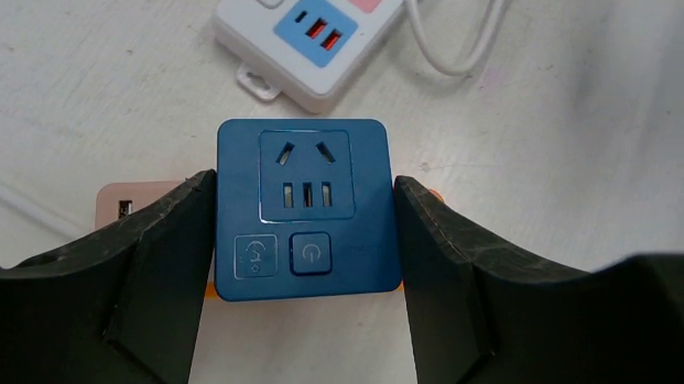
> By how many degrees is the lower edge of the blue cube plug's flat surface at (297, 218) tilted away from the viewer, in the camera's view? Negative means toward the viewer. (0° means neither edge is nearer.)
-10
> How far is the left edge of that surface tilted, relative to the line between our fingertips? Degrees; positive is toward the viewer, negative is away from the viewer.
7
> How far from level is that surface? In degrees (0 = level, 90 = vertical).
7°
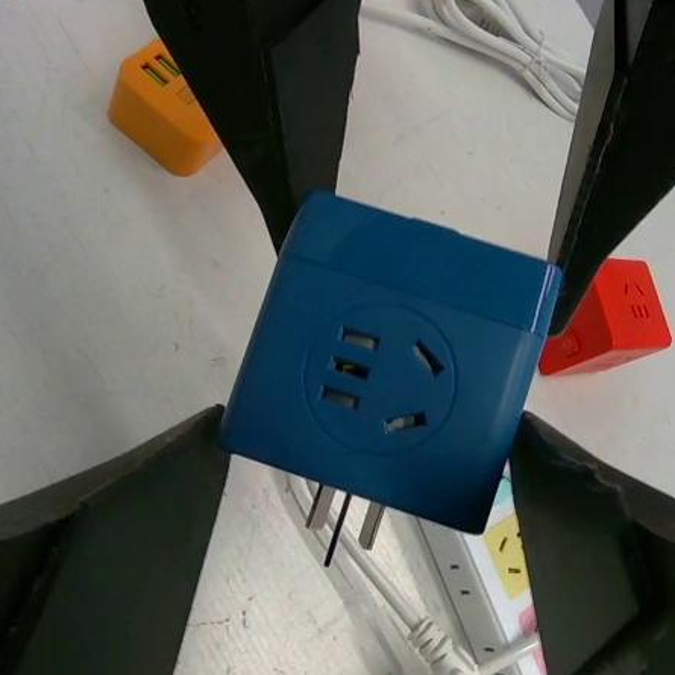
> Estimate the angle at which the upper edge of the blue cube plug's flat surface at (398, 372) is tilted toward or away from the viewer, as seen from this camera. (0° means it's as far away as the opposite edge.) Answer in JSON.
{"direction": "away", "degrees": 3}
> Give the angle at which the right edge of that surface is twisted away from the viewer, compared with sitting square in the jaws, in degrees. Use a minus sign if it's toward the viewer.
-1
